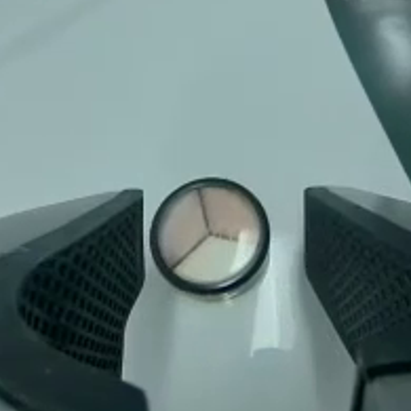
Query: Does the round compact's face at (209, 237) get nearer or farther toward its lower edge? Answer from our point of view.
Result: nearer
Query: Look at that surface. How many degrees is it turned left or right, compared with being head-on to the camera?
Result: left by 9°
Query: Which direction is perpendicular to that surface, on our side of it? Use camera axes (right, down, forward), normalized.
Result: [-0.16, -0.36, -0.92]
